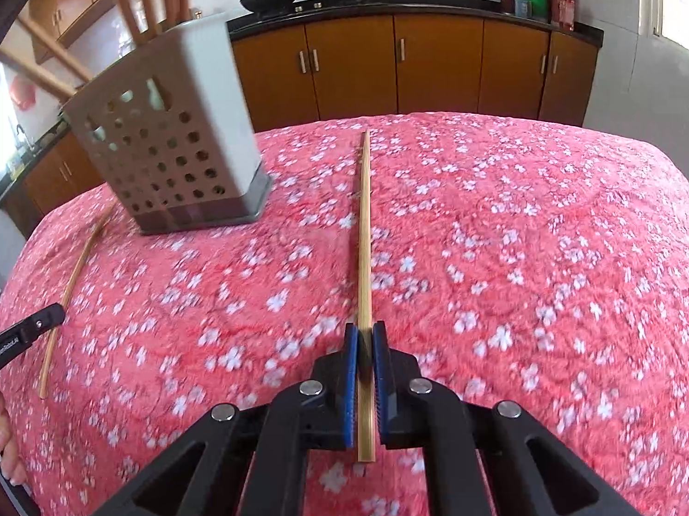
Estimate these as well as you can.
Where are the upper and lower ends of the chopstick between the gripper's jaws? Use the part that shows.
(364, 130) and (365, 462)
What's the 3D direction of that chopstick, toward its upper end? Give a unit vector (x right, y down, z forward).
x=0.04, y=-0.76, z=0.65
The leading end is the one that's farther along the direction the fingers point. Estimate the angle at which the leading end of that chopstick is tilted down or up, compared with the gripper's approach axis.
35 deg up
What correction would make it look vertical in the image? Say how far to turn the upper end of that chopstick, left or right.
0 deg
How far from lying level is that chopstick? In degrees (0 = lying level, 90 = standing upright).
0 deg
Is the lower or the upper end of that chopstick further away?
Upper
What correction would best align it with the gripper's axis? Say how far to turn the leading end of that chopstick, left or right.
0 deg
